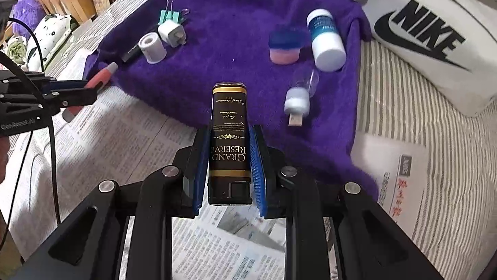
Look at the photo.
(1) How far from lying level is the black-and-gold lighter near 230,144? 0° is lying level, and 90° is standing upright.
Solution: 1°.
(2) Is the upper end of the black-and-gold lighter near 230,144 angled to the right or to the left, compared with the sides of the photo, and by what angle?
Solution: Right by 1°.
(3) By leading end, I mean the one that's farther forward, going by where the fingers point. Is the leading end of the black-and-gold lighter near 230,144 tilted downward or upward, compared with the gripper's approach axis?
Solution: Up.
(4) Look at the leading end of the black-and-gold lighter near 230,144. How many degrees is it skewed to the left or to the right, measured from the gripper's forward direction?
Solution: Right by 1°.
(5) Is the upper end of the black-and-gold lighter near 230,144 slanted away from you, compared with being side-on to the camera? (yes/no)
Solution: Yes.
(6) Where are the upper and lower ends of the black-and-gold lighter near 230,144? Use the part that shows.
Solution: 230,82 and 229,205
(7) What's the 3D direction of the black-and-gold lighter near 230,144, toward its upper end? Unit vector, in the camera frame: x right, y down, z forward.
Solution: x=-0.03, y=-0.92, z=0.38
